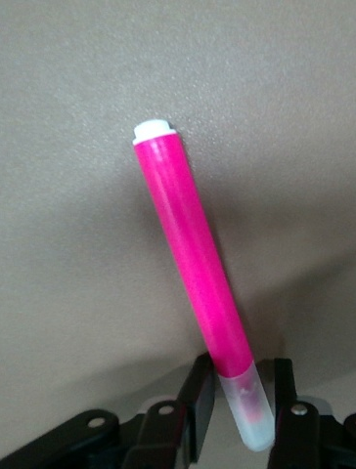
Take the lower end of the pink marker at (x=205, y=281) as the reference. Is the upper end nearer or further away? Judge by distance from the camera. nearer
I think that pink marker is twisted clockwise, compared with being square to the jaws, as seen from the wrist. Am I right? no
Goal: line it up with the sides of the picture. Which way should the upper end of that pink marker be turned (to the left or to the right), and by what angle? turn it to the right by 19°
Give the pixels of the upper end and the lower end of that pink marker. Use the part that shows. (x=149, y=120) and (x=265, y=448)
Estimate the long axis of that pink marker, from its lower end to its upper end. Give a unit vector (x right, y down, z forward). x=-0.32, y=-0.93, z=-0.20
